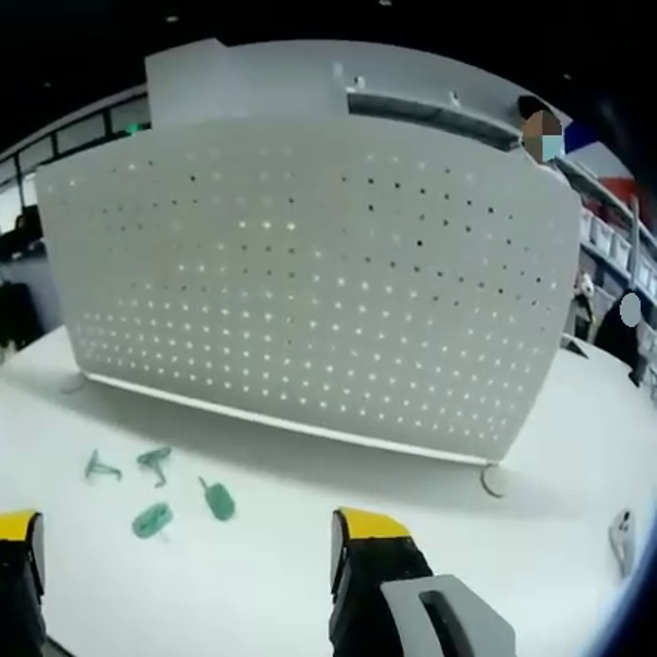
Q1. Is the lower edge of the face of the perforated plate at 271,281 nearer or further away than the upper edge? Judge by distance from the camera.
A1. Further away.

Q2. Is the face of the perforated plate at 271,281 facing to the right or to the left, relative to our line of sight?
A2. To the left.

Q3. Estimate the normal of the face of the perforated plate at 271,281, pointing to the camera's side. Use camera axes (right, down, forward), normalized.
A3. [-0.08, 0.40, -0.91]

